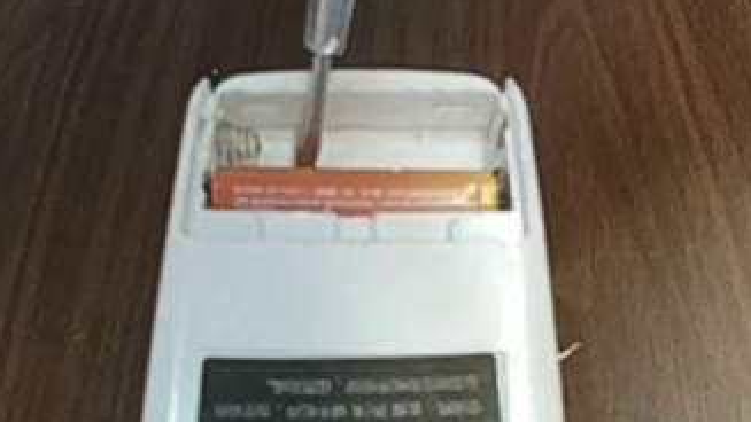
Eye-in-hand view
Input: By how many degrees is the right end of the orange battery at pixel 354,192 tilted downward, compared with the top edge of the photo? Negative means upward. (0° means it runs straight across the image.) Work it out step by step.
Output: Ends: right 499,193; left 210,188
Result: 1
